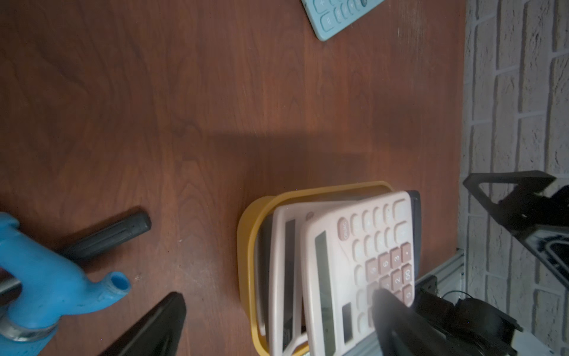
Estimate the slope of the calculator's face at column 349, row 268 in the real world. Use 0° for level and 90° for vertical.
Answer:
3°
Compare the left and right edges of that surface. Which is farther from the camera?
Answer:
the right edge
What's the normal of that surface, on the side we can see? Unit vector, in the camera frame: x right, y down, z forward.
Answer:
x=0.52, y=-0.01, z=-0.85
